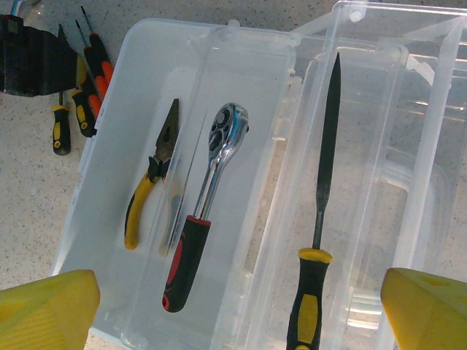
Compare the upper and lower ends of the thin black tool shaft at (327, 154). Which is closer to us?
The lower end.
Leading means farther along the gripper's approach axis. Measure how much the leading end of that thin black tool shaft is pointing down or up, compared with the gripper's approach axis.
53 degrees up.
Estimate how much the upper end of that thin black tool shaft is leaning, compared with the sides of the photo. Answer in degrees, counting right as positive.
7
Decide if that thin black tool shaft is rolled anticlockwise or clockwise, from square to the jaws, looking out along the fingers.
Clockwise.
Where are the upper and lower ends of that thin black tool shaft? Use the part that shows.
(338, 53) and (316, 249)
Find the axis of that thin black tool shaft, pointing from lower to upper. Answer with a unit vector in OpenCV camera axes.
(0.17, -0.97, 0.18)
